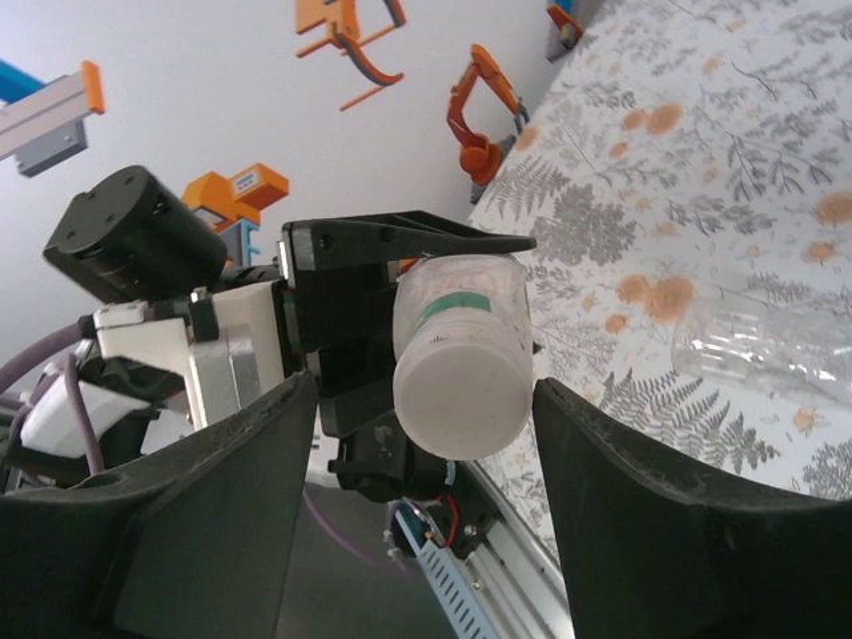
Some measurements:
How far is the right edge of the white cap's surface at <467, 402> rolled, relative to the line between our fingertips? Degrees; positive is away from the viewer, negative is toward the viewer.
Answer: -5
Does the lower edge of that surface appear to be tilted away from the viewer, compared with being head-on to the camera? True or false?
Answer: True
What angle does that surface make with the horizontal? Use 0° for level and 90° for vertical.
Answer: 60°
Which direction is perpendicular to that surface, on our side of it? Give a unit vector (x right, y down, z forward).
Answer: [-0.10, 0.28, -0.95]
